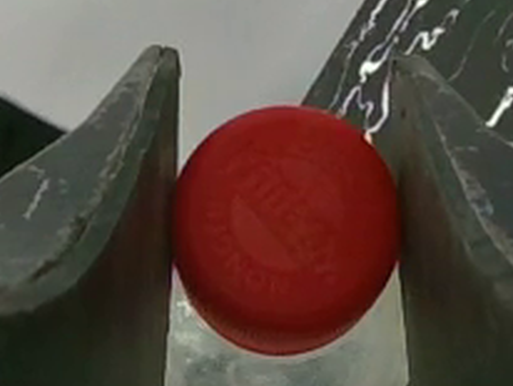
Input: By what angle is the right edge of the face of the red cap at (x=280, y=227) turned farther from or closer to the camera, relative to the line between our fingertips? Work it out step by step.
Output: Normal (right, down, forward): x=0.02, y=-0.28, z=-0.96
Line between the fingertips: x=1.00, y=0.00, z=-0.05
Result: 4 deg farther from the camera.
